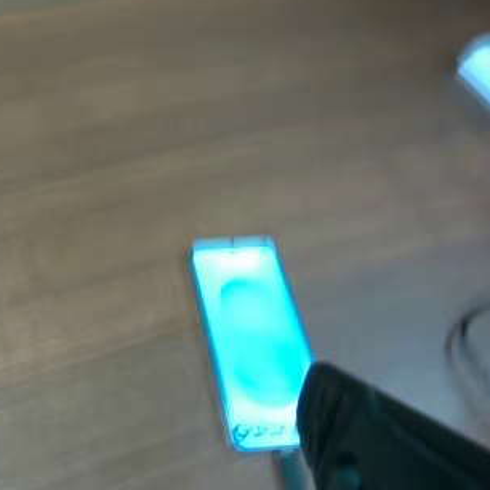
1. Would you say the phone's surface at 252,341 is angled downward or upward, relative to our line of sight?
upward
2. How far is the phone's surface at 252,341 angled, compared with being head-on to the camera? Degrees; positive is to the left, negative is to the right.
-22
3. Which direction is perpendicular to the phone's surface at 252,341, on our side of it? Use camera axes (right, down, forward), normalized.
x=0.34, y=-0.44, z=-0.84
